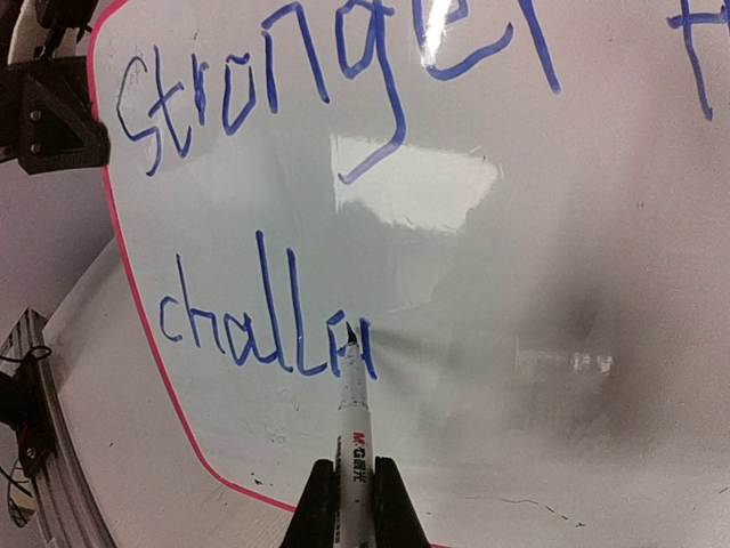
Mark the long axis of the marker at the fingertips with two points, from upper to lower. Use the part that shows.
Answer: (352, 323) and (355, 547)
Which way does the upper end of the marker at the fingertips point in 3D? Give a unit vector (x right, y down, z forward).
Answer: x=-0.03, y=-0.43, z=0.90
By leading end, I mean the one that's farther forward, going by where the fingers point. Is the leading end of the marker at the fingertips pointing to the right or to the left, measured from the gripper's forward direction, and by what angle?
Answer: 1° to the left
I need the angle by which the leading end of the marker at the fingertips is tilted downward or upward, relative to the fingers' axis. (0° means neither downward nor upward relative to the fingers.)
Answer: 1° downward
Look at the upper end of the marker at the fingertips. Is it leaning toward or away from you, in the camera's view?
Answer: away from me
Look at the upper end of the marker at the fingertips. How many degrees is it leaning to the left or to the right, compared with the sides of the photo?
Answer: 1° to the left
